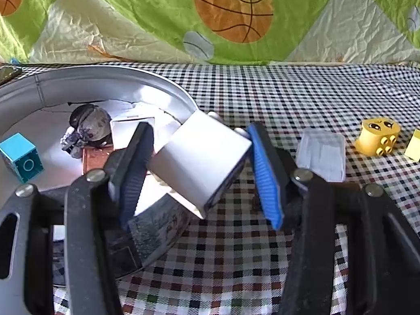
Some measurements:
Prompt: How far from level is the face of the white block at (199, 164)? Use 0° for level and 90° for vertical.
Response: 31°

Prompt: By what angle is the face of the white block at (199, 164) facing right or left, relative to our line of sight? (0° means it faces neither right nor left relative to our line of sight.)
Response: Left by 3°

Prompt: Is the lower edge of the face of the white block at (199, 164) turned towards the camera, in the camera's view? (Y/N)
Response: Y

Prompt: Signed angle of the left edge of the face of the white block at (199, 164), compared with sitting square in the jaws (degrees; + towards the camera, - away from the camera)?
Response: -4

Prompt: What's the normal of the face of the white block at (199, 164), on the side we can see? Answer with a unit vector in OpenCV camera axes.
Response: [-0.02, -0.29, -0.96]

